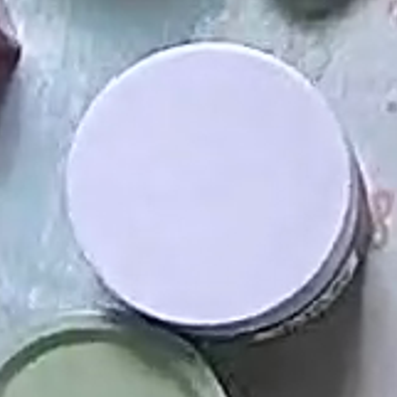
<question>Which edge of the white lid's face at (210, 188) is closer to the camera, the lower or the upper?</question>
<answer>Lower.</answer>
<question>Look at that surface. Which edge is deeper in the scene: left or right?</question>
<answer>Left.</answer>
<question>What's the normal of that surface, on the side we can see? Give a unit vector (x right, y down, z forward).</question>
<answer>x=-0.19, y=-0.17, z=-0.97</answer>
